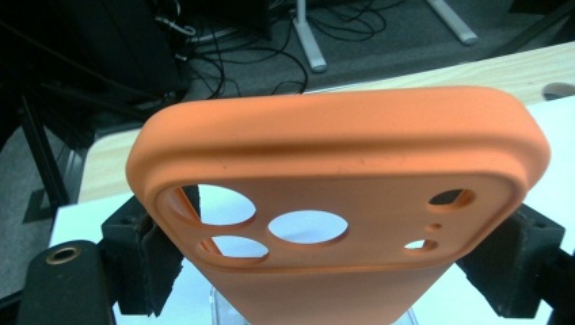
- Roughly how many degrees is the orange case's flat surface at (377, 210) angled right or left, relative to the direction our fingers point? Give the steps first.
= Normal (right, down, forward): [-0.01, 0.73, -0.68]
Fingers: [0.00, -0.30, 0.95]
Result: Left by 1 degree.
